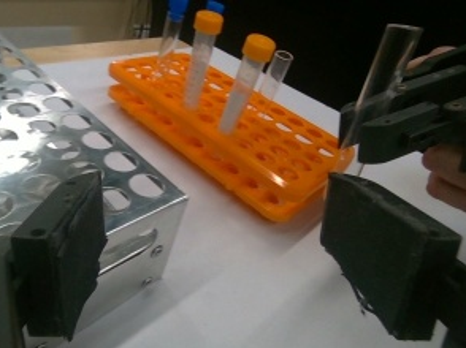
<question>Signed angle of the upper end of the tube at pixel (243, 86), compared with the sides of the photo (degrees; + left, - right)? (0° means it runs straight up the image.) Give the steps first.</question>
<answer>Ends: upper (264, 36); lower (223, 132)
Result: -23</answer>
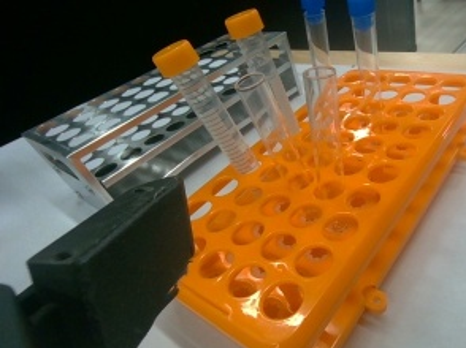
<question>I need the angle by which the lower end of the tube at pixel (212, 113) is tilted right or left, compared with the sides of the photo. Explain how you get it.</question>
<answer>Ends: lower (250, 172); upper (168, 46)
Result: Right by 33°.</answer>
